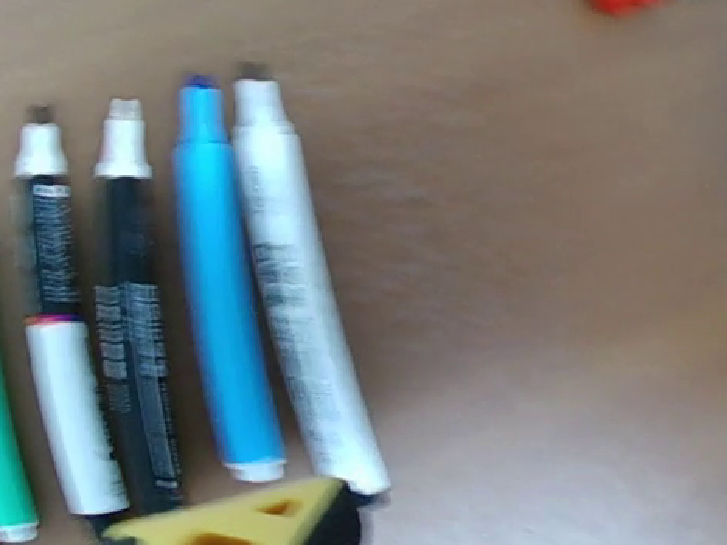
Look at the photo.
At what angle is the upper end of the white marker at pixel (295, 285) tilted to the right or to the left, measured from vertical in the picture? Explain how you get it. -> Ends: upper (253, 64); lower (361, 499)
Result: 14 degrees left
